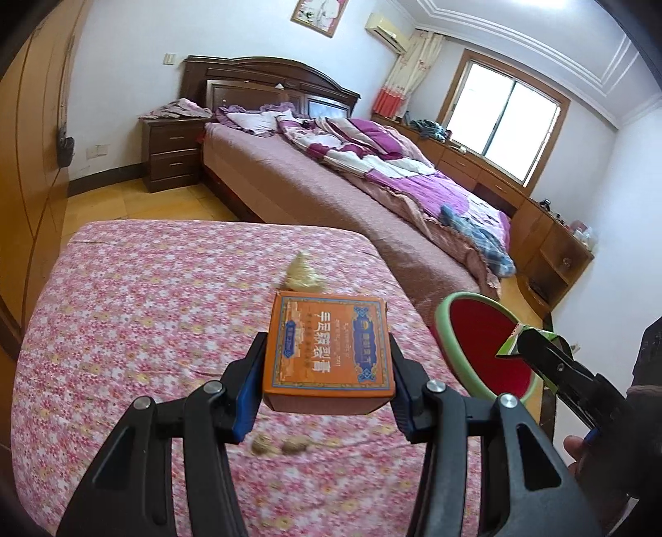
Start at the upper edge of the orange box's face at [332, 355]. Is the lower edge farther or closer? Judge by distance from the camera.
closer
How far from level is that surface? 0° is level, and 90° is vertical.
18°
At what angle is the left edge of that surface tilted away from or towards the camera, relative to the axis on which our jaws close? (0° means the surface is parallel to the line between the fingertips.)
4° towards the camera
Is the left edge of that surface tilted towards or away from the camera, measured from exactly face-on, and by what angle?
6° towards the camera
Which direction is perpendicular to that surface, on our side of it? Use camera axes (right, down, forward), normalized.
[0.09, -0.64, -0.76]
